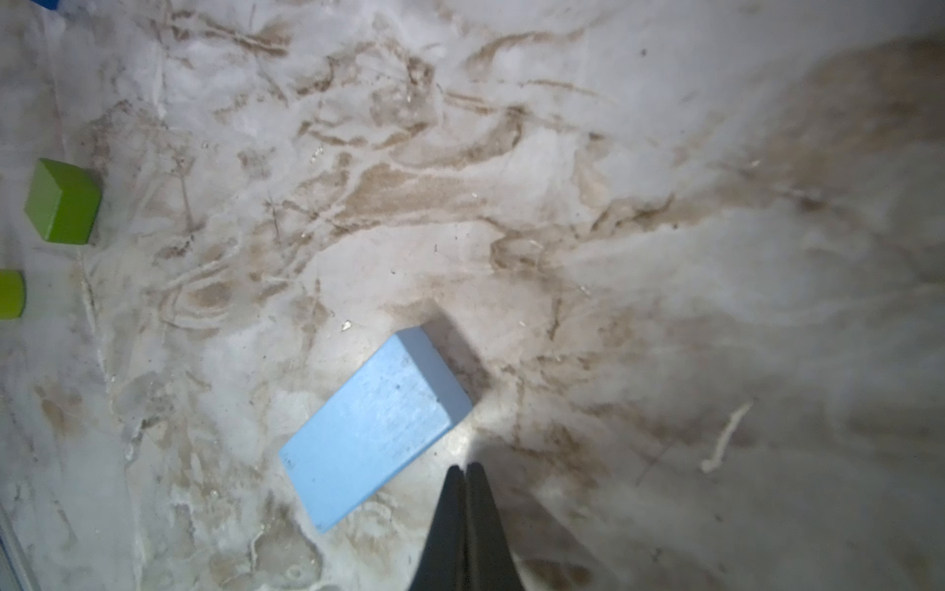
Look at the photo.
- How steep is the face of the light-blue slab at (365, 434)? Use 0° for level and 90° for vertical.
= 0 deg.
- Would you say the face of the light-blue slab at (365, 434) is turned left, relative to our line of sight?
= Yes.
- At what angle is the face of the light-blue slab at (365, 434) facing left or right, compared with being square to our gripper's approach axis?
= Left by 24 deg.
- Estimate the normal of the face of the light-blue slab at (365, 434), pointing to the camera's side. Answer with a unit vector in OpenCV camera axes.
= x=-0.35, y=0.01, z=-0.94
